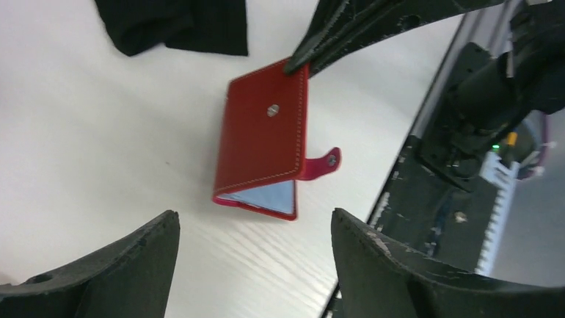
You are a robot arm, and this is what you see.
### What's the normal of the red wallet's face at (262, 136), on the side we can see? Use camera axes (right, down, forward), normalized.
(-0.61, -0.42, -0.67)

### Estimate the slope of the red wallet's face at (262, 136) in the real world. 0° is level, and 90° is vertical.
57°.

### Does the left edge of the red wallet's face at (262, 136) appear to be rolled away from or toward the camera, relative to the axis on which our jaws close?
Away.

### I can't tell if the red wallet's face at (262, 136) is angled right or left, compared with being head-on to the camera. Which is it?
Left.

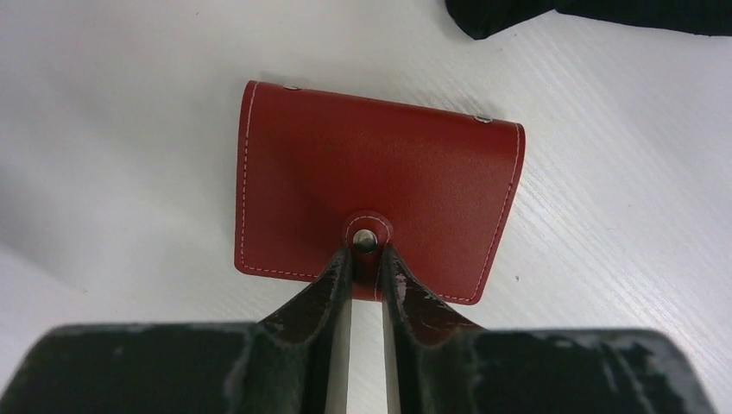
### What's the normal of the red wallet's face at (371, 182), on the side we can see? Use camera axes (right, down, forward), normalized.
(0.02, 0.26, -0.96)

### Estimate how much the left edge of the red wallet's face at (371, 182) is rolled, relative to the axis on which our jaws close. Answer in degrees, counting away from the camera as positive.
-2

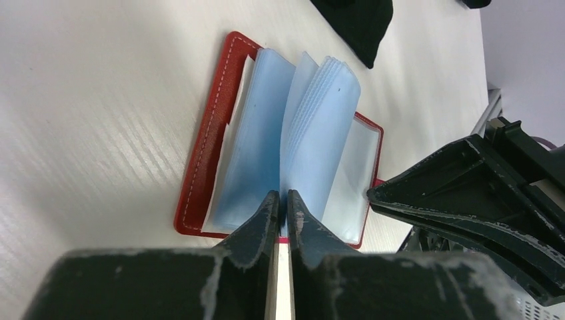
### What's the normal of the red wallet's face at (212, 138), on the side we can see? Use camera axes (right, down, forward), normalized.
(0.52, 0.01, -0.86)

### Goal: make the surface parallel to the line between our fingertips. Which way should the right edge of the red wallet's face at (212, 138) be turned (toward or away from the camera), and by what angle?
Turn it 32° toward the camera.

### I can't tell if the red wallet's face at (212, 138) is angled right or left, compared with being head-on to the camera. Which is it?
Right.

